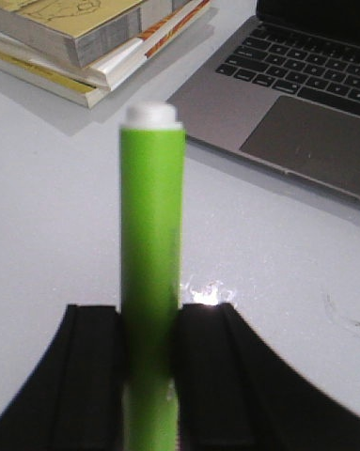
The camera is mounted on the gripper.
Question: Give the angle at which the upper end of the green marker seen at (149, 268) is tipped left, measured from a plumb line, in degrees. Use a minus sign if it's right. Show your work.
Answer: Ends: upper (149, 102); lower (150, 450)
Axis, lower to upper (right, down, forward): x=0.02, y=-0.95, z=-0.32
Up: x=0.00, y=-0.61, z=-0.79
Result: -6

